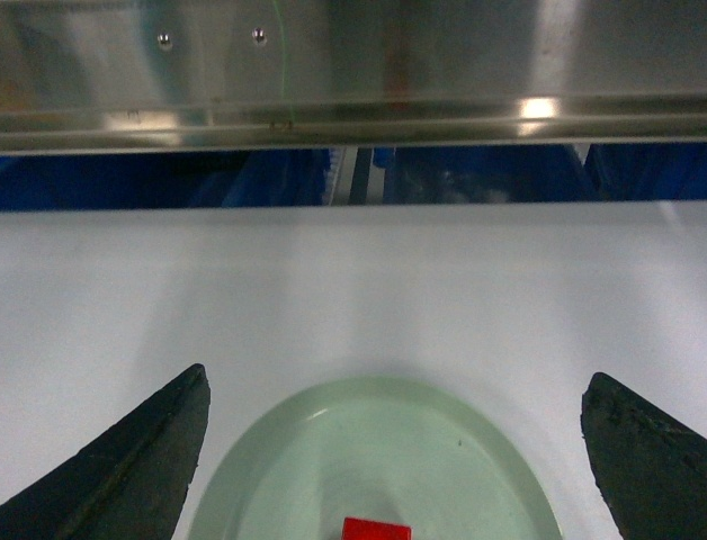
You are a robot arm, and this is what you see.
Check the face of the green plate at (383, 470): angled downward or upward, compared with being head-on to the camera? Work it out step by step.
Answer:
Normal (right, down, forward): (-0.07, -0.60, -0.79)
Result: Up
